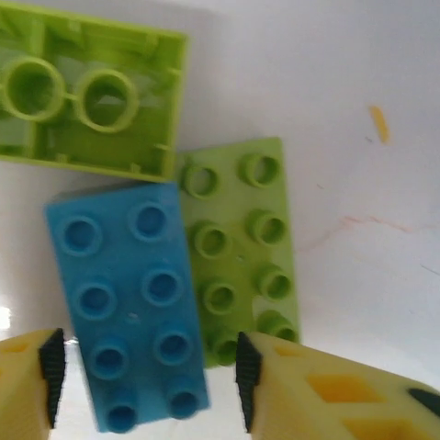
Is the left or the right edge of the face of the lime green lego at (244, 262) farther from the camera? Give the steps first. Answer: Normal (right, down, forward): x=0.30, y=0.15, z=-0.94
Result: the right edge
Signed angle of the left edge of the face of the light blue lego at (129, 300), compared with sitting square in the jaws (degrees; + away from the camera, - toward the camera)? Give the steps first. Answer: Normal (right, down, forward): x=0.31, y=0.18, z=-0.93
Line between the fingertips: x=0.98, y=0.01, z=0.19
Result: -7
